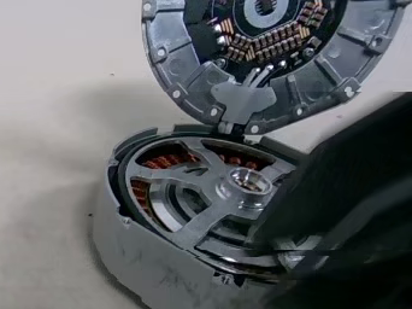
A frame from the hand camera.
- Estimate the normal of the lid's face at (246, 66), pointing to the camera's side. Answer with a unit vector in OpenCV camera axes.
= [-0.07, 0.13, -0.99]
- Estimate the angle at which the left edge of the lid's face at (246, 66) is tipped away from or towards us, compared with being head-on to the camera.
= 0°.
